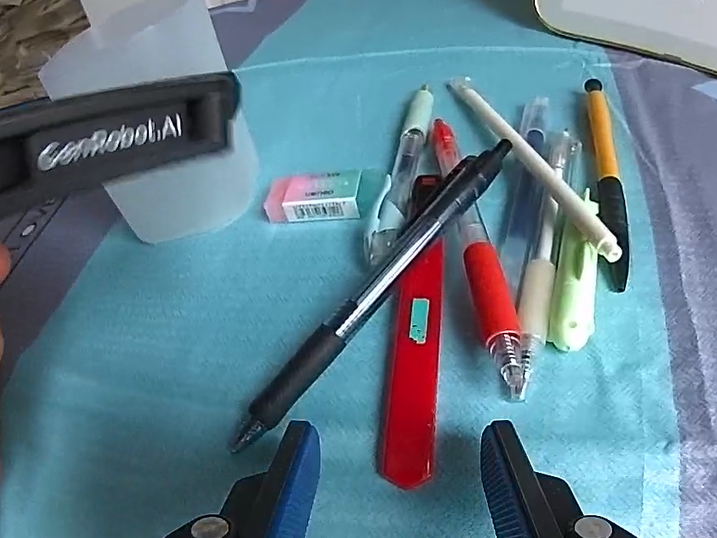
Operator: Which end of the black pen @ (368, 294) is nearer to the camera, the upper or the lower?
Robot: lower
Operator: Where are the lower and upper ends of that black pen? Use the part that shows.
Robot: (232, 451) and (506, 140)
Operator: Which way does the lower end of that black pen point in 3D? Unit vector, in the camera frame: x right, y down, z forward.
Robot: [-0.65, 0.71, -0.29]
